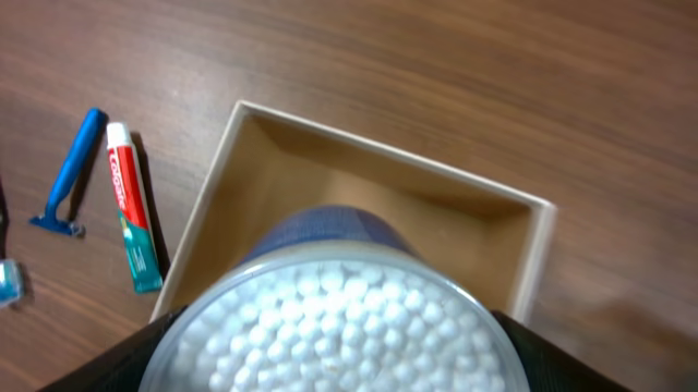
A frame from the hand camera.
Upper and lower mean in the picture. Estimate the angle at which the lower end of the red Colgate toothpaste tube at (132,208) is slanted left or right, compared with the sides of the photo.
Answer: Right by 10°
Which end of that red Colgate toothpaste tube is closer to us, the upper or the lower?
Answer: The lower end
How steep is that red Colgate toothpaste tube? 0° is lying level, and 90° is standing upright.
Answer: 4°
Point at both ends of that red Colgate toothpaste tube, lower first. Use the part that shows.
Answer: (147,292) and (118,123)
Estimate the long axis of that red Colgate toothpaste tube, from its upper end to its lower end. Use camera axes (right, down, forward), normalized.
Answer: [0.22, 0.97, -0.07]
